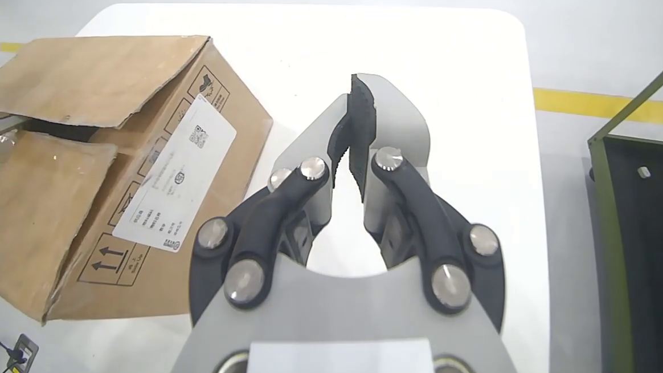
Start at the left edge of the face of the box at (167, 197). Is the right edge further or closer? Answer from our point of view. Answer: Further
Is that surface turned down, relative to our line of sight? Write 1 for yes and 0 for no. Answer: 1
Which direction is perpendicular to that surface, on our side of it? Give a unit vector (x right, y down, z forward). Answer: (0.94, 0.18, -0.29)
